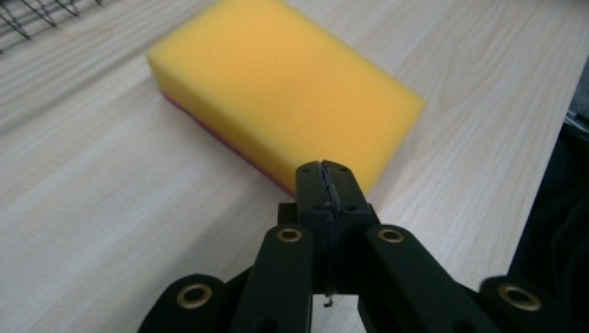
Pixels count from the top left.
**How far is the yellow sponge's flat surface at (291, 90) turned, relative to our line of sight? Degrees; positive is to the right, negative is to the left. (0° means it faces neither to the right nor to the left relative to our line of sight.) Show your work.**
Normal (right, down, forward): x=0.19, y=-0.38, z=-0.91
Result: 13

